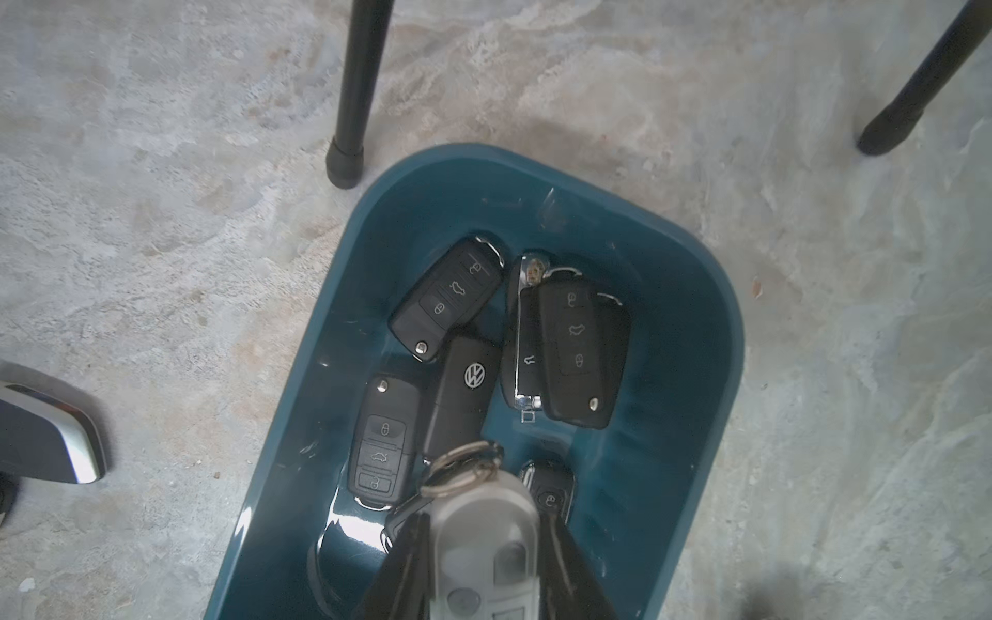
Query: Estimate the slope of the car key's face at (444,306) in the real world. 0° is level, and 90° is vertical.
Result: 6°.
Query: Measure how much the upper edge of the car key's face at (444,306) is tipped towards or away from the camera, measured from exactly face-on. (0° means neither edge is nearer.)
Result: Towards the camera by 1°.
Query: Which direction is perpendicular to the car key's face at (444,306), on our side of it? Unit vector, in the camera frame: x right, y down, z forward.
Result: (0.13, 0.03, -0.99)
